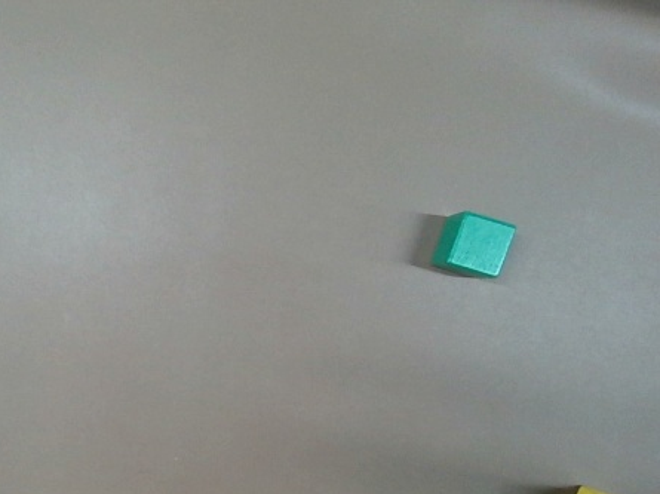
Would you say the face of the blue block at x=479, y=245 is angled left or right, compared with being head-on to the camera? Right.
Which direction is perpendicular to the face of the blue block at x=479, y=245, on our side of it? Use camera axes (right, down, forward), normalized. x=0.18, y=-0.06, z=-0.98
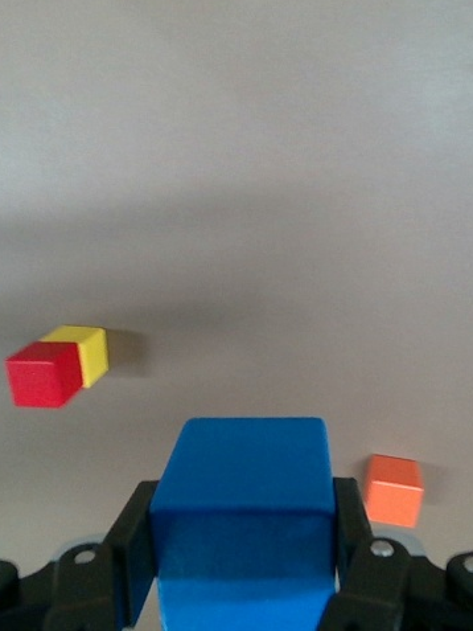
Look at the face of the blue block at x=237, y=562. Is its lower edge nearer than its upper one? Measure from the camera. Nope.
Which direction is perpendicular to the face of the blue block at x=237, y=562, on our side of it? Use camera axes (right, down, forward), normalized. x=-0.11, y=0.26, z=-0.96
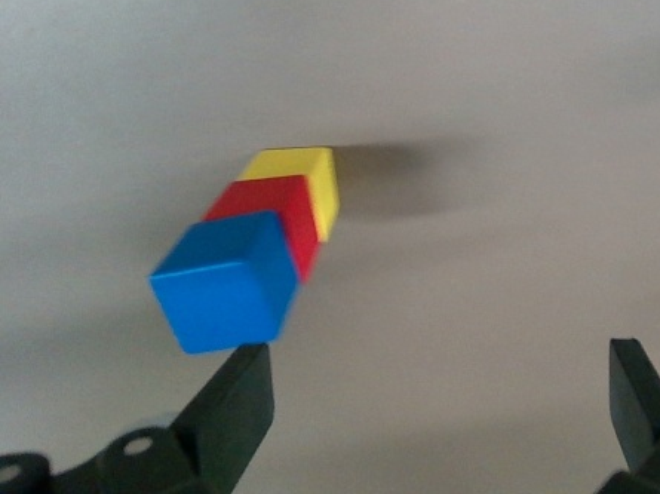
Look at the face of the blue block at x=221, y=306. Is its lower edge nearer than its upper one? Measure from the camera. Nope.
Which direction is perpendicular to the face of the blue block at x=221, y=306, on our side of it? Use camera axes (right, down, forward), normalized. x=-0.16, y=0.51, z=-0.85
